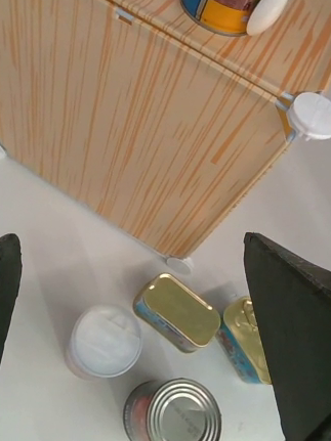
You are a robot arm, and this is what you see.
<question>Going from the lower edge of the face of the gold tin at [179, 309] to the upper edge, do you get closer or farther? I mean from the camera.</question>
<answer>farther</answer>
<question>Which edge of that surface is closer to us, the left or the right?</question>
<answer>left</answer>
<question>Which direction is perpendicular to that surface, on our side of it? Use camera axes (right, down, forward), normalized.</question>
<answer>[0.26, -0.39, -0.88]</answer>
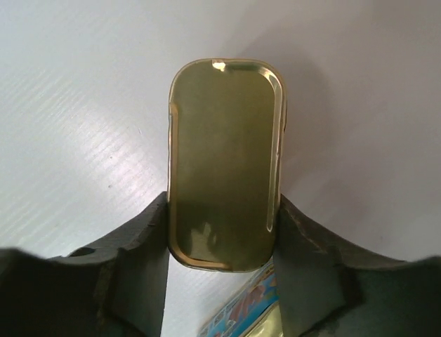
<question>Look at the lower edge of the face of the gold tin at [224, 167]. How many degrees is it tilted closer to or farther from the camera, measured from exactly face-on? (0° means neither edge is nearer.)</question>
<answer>6 degrees farther</answer>
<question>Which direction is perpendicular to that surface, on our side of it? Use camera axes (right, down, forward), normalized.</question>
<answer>[-0.05, 0.10, -0.99]</answer>
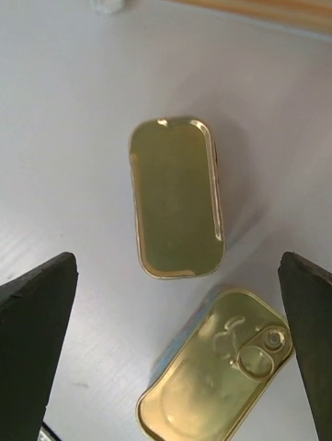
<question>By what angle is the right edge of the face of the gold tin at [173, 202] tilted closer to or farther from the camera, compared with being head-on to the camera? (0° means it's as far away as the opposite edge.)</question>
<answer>3 degrees closer</answer>
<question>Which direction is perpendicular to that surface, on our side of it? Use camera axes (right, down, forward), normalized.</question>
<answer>[-0.07, -0.07, -0.99]</answer>
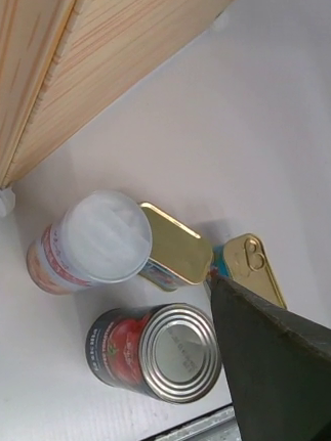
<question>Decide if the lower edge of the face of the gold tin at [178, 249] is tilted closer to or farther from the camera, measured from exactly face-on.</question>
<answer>closer</answer>
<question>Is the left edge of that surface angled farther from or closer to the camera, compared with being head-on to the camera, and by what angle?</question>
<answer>33 degrees closer</answer>
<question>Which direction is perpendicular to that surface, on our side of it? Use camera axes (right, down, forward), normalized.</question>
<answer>[0.51, -0.25, -0.83]</answer>
